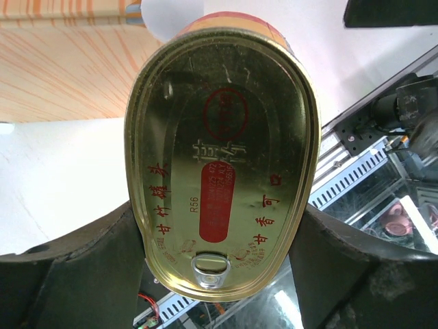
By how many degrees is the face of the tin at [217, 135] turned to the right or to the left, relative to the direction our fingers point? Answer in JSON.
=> {"direction": "left", "degrees": 3}
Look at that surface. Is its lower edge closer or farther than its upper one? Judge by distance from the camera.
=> farther
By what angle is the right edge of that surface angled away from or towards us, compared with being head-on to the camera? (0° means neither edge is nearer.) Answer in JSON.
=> {"direction": "towards", "degrees": 3}
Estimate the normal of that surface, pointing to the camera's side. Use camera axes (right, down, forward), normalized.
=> [-0.05, 0.50, -0.87]
